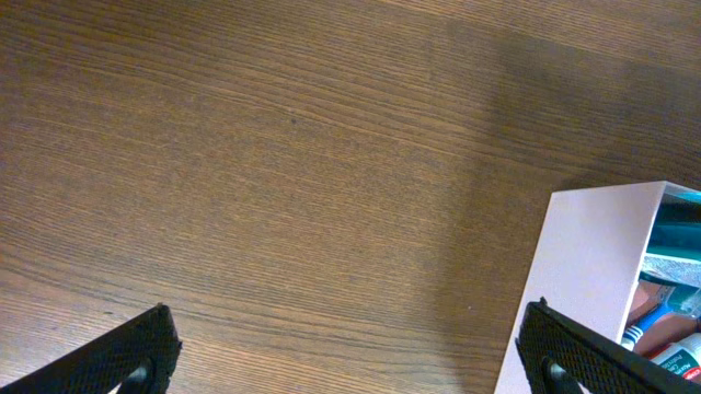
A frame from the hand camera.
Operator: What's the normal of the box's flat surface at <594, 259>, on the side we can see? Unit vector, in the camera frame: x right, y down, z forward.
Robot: (-0.95, -0.30, 0.01)
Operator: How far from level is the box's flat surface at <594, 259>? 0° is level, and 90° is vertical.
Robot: 89°.
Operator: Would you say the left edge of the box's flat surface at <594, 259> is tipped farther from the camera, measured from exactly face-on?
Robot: Yes.
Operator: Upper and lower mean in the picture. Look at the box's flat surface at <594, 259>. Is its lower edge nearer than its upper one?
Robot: Yes.
